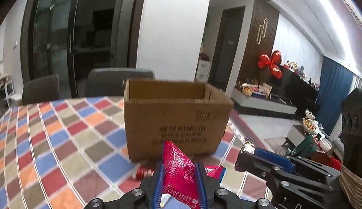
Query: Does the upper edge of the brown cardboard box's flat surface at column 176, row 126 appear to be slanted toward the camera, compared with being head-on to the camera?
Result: yep
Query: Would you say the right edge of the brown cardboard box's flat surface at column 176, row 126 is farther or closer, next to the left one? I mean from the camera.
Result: farther
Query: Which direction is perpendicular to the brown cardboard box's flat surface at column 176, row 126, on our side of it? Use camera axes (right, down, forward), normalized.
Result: x=0.28, y=0.44, z=-0.85
